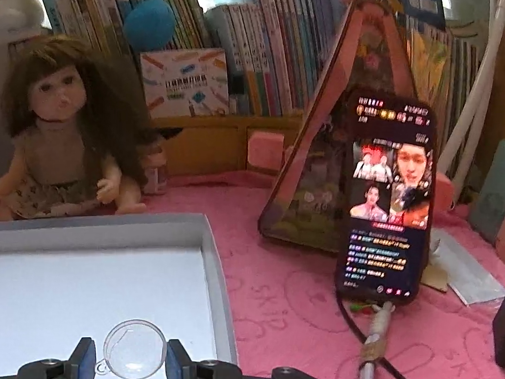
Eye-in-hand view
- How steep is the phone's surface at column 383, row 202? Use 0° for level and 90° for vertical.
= 72 degrees
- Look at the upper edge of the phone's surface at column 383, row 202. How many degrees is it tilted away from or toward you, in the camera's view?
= 4 degrees toward me
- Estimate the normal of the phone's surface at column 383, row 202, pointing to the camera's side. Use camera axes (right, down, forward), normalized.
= [-0.18, 0.04, -0.98]
